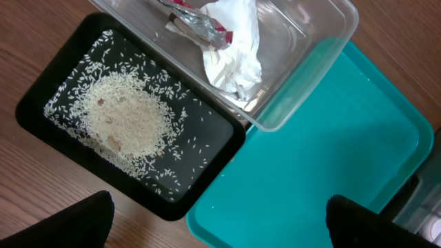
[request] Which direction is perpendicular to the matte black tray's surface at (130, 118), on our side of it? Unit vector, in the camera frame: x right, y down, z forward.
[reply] x=0.14, y=0.14, z=-0.98
